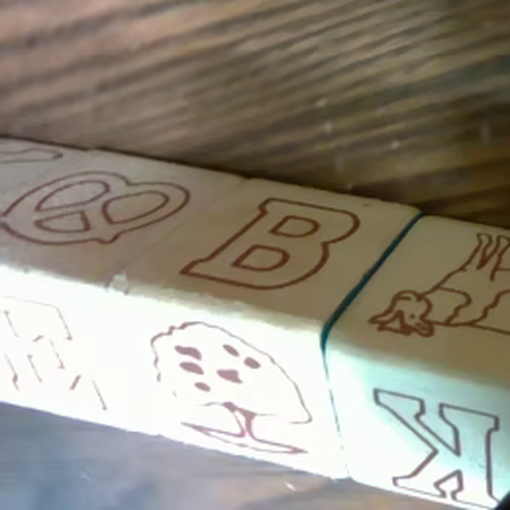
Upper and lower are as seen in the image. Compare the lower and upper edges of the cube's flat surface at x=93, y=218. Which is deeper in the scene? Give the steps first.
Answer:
Normal (right, down, forward): (-0.26, -0.76, -0.59)
Result: the upper edge
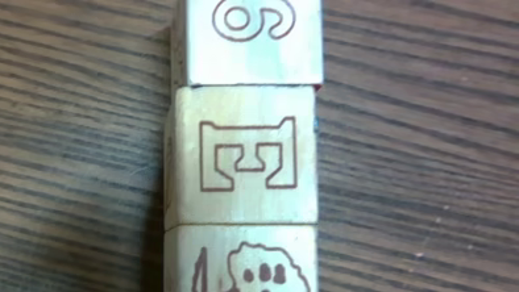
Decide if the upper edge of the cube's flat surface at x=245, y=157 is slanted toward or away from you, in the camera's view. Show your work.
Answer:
Normal (right, down, forward): (0.30, -0.27, -0.91)
Result: away from me
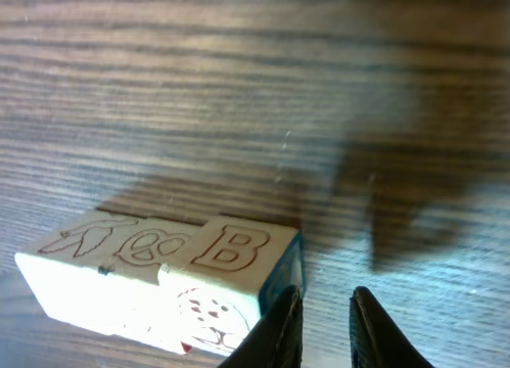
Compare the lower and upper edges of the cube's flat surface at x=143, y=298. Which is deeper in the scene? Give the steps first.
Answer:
Normal (right, down, forward): (-0.44, 0.44, -0.79)
Result: the lower edge
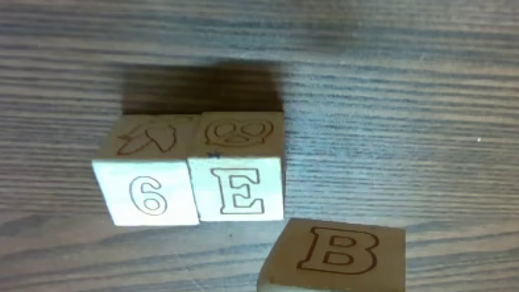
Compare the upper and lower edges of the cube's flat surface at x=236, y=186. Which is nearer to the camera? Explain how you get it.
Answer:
Normal (right, down, forward): (-0.07, 0.56, -0.83)
Result: the upper edge
